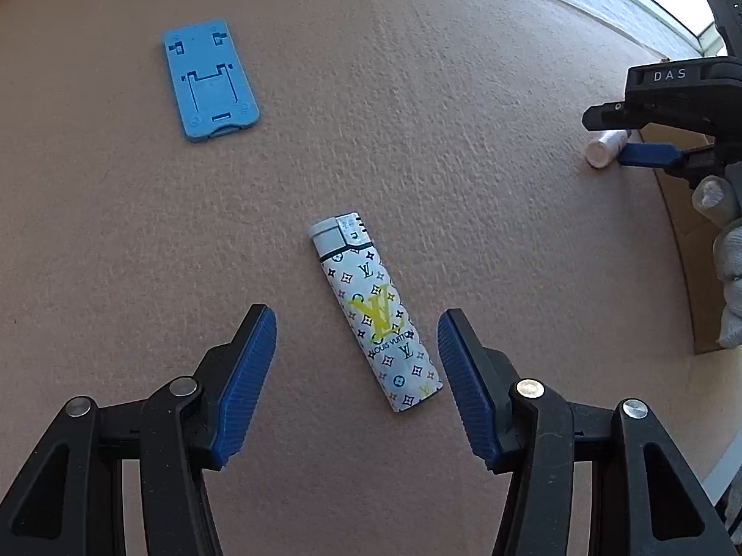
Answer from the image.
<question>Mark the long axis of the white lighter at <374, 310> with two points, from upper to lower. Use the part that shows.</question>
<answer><330, 216> and <418, 403></answer>
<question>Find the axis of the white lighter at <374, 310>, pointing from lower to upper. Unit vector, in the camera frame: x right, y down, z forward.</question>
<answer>(-0.42, -0.90, 0.09)</answer>
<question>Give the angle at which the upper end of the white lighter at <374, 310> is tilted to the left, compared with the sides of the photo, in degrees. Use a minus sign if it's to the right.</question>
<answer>25</answer>
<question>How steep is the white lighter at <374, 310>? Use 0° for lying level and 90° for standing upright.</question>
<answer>1°</answer>
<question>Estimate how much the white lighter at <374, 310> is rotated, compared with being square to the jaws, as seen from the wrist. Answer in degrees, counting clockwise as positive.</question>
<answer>-29</answer>
